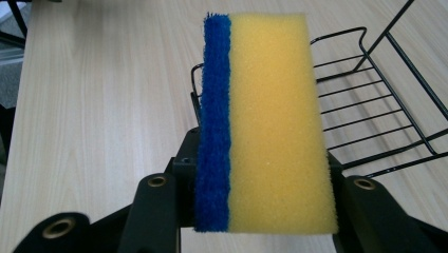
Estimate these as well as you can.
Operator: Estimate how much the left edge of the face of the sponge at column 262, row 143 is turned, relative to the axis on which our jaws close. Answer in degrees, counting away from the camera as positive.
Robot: 0
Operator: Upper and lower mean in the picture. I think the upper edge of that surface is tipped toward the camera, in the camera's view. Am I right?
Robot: Nope.
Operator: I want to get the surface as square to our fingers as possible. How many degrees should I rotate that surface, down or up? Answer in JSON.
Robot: {"turn": "down", "degrees": 35}
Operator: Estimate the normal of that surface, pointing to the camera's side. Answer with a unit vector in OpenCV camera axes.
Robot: x=0.00, y=-0.30, z=-0.95
